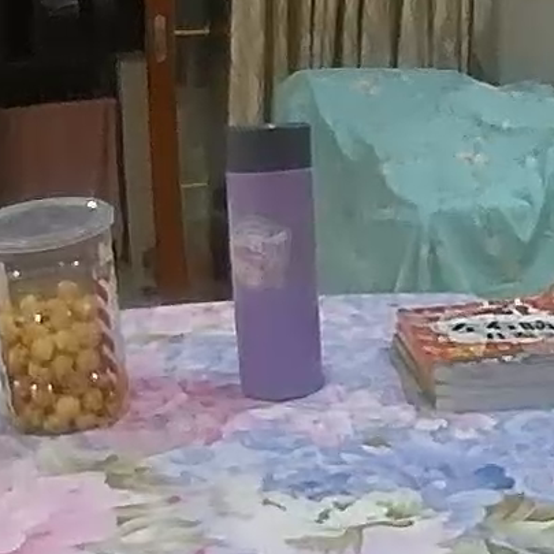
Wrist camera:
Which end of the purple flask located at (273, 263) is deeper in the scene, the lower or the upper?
The lower end.
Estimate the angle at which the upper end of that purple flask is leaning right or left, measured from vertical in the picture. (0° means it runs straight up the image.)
4 deg left.
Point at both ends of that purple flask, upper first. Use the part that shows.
(265, 124) and (284, 401)
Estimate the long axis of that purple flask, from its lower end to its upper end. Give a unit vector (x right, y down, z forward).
(-0.07, -0.98, -0.19)
